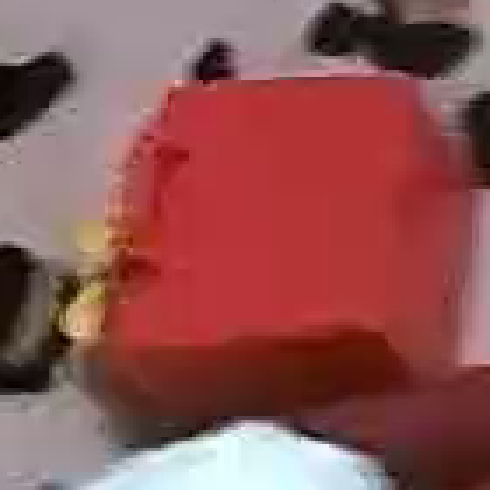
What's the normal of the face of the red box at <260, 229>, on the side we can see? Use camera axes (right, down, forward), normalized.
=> [-0.32, -0.46, -0.83]
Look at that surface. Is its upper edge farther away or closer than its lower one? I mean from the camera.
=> farther away
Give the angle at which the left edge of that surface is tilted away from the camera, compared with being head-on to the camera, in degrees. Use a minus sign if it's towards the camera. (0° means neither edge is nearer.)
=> 21
